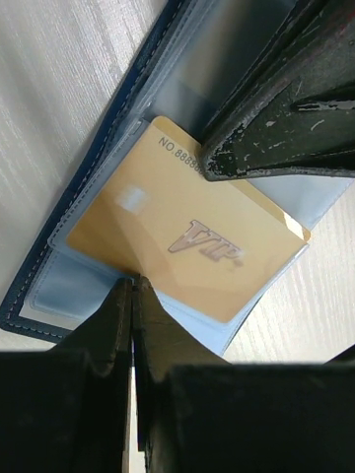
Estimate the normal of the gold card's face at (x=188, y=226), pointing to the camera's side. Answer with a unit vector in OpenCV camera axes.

(0.33, 0.48, -0.81)

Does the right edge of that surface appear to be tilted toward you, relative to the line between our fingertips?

no

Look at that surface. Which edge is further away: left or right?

right

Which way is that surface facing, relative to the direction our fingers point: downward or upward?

up

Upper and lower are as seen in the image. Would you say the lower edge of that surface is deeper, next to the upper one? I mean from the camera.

yes

